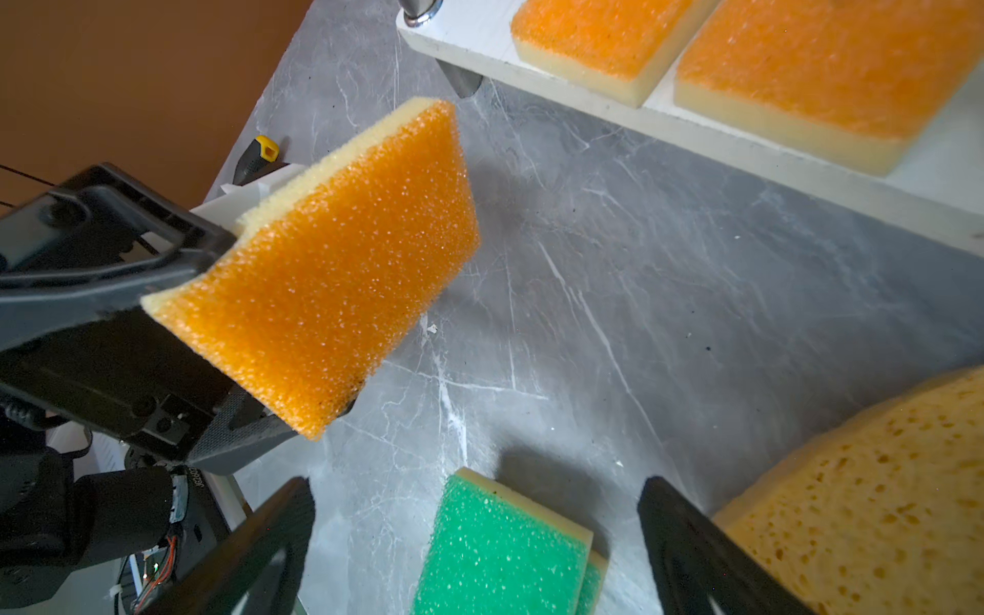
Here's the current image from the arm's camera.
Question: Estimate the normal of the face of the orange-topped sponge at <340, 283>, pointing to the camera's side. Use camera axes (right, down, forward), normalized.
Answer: [0.79, 0.30, -0.53]

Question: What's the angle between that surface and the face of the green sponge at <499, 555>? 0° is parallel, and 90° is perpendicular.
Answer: 84 degrees

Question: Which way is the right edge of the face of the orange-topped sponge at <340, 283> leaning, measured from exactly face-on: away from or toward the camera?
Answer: away

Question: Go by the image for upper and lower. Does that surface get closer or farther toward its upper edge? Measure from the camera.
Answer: closer

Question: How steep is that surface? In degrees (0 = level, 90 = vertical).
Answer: 85 degrees

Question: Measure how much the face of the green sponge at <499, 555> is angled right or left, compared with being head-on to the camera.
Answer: left by 22 degrees

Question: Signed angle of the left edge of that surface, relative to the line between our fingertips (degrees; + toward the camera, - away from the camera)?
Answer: -24

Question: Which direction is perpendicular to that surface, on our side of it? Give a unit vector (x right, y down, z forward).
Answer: [-0.38, -0.24, -0.89]

